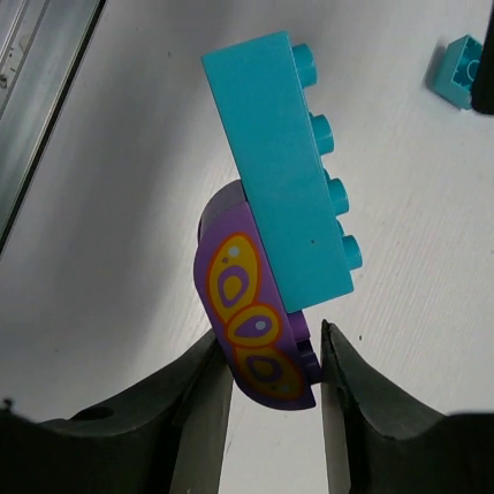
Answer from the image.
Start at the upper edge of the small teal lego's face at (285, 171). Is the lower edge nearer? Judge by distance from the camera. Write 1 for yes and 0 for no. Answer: 0
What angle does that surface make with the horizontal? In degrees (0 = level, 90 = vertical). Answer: 18°
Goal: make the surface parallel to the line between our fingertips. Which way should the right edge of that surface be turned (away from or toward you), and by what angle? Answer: turn it toward me by 7°
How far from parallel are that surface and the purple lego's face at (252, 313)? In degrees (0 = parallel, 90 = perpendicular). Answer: 2°
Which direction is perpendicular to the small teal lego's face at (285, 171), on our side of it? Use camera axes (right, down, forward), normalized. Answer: (0.02, 0.30, -0.95)
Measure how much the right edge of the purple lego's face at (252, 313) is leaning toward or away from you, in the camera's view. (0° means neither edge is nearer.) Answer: 0°
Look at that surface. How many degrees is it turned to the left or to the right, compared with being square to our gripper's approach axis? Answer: to the right by 6°
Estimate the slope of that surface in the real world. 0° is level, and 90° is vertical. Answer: 20°
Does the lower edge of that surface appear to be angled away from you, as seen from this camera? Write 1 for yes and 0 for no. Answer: 1
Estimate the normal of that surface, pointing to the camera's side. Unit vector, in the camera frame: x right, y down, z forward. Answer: (-0.02, 0.30, -0.96)
